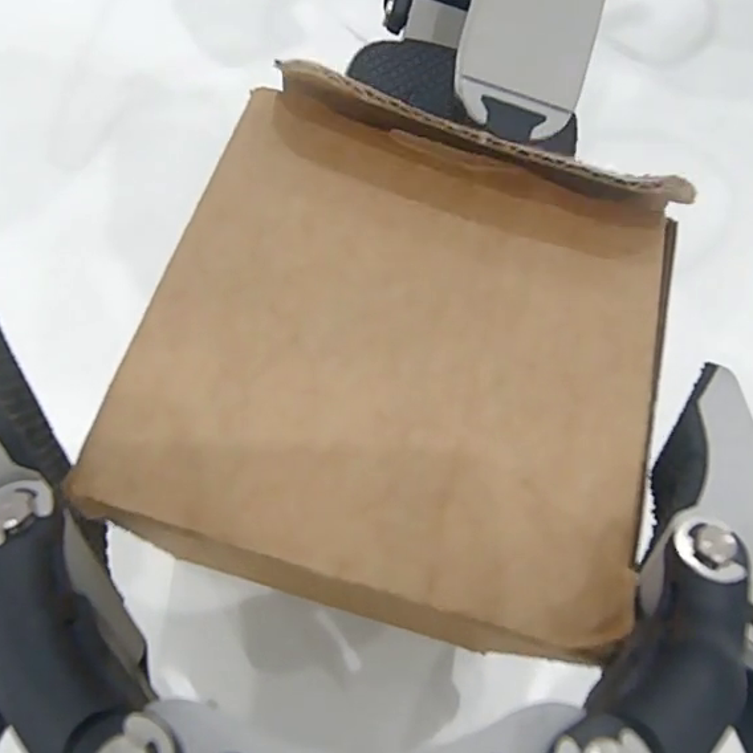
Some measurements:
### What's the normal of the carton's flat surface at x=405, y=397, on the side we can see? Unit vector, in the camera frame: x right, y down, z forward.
x=0.11, y=-0.38, z=-0.92

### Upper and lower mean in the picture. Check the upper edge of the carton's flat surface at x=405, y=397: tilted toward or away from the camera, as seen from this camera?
away

